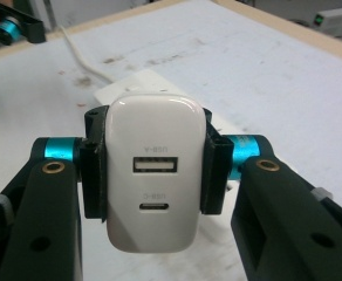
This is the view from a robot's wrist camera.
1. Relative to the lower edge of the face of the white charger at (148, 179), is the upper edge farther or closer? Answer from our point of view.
Closer.
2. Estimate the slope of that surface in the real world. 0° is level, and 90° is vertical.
54 deg.
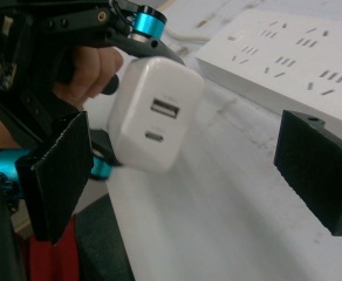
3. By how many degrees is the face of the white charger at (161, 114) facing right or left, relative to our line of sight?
10 deg right.
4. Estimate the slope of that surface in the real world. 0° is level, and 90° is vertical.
64 deg.
